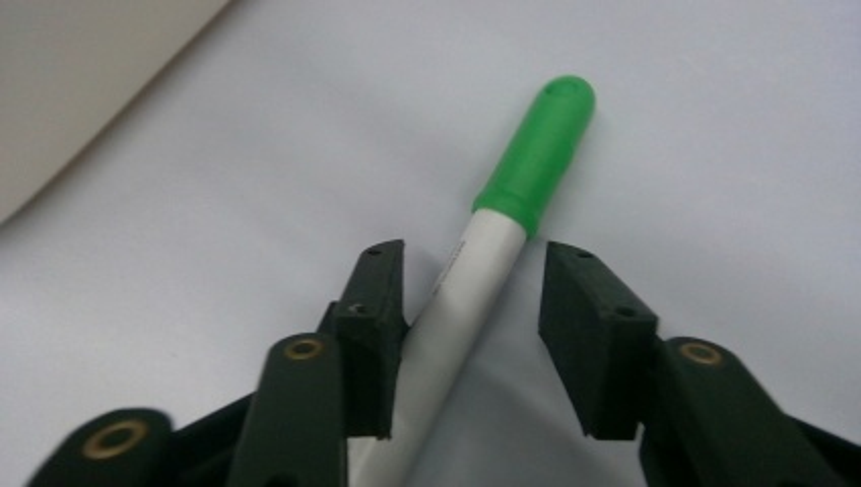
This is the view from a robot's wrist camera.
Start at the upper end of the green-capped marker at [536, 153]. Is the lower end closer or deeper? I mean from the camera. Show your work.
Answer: Ends: lower [501, 223]; upper [575, 76]
Axis, upper to lower (right, down, forward): (-0.46, 0.85, -0.26)
Result: Closer.
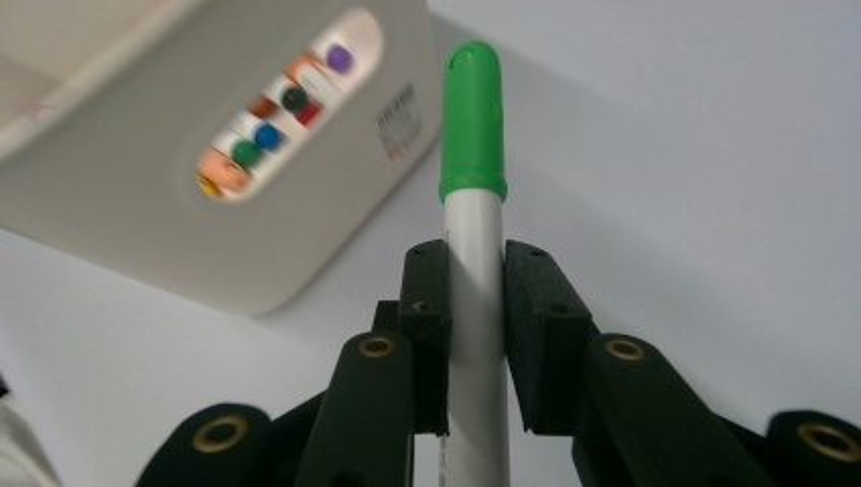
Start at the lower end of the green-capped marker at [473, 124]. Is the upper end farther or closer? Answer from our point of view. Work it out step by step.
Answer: Ends: upper [476, 41]; lower [471, 200]
Axis, lower to upper (right, down, forward): (0.06, -0.94, 0.34)
Result: Farther.
